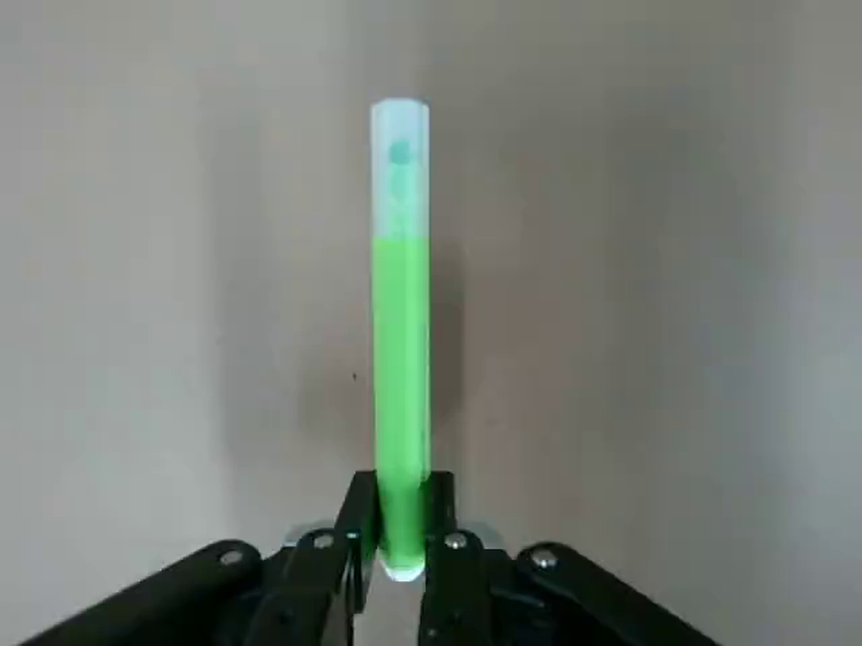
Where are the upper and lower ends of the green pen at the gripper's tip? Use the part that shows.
(400, 99) and (403, 580)
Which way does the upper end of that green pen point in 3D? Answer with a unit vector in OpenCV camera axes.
(0.00, -1.00, -0.06)
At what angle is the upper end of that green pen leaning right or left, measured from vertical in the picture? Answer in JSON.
{"direction": "none", "degrees": 0}
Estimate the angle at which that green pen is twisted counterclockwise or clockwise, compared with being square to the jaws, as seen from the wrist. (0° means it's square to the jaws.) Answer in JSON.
{"direction": "none", "degrees": 0}
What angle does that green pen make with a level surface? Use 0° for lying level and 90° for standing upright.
1 degree
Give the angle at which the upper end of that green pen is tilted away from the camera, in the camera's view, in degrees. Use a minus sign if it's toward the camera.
-6
